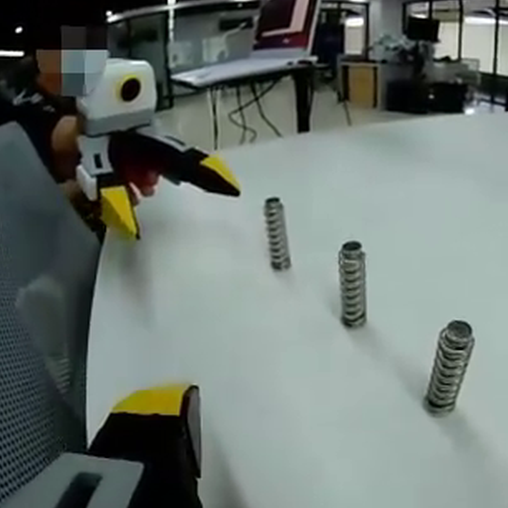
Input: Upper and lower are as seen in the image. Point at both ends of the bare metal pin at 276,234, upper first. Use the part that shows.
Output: 272,198 and 281,270
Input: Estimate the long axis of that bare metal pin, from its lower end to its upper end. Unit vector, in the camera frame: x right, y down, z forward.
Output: x=-0.15, y=-0.82, z=-0.55
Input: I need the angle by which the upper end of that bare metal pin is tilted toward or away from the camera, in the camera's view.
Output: 31 degrees toward
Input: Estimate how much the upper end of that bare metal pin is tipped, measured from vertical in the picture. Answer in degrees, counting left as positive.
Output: 7
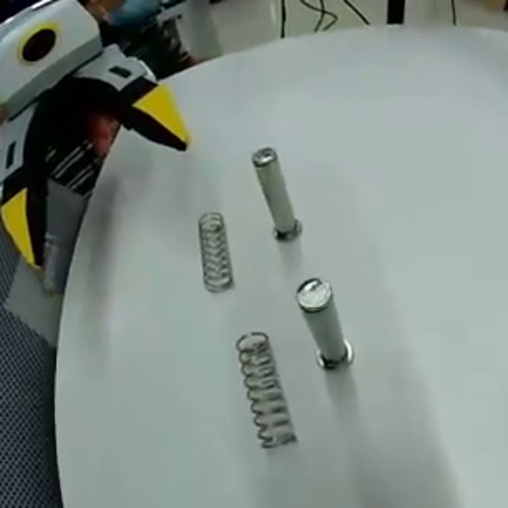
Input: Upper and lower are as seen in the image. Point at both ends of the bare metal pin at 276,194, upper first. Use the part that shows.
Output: 262,148 and 291,239
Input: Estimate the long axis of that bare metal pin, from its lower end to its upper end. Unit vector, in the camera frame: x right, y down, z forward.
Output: x=-0.31, y=-0.59, z=-0.75
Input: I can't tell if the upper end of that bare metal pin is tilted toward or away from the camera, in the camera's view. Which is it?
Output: toward
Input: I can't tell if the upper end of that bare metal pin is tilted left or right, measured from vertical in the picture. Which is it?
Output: left
